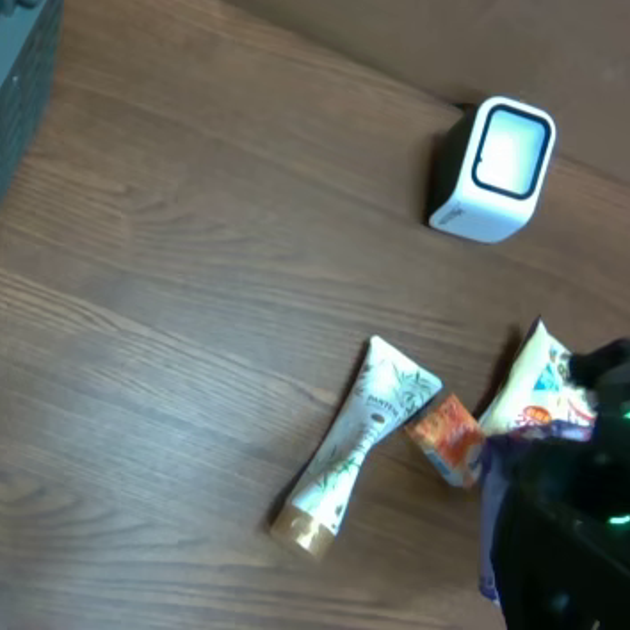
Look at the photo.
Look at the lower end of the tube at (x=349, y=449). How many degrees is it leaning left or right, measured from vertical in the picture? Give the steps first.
Ends: lower (x=289, y=546); upper (x=407, y=353)
Result: 31 degrees left
